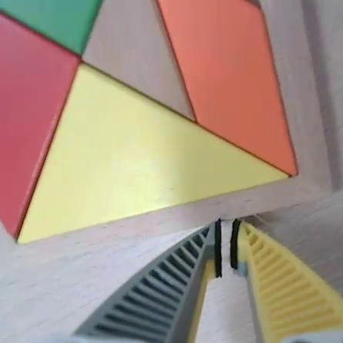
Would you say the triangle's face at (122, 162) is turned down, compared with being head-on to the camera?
yes
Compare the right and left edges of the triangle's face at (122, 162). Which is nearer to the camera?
the right edge
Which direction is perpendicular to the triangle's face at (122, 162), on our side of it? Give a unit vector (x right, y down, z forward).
(-0.19, 0.41, -0.89)
